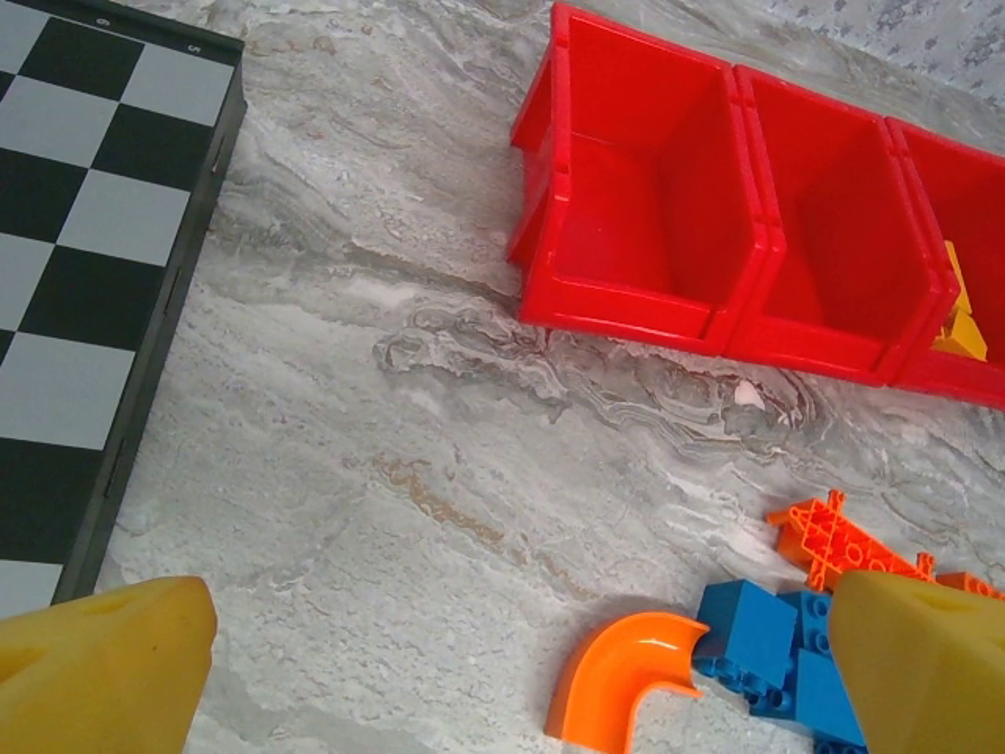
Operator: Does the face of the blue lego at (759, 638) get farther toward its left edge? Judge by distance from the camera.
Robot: no
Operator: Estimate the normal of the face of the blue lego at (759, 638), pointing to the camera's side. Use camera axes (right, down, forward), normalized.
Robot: [0.24, -0.41, -0.88]
